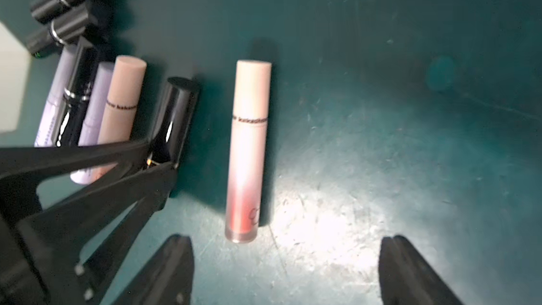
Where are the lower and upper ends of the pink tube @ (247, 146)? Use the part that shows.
(241, 242) and (253, 60)
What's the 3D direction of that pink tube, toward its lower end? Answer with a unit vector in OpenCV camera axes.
[-0.07, 0.96, 0.27]
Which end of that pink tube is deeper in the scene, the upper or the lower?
lower
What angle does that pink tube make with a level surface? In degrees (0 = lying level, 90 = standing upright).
1 deg
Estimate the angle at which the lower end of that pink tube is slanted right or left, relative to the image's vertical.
left by 4 deg
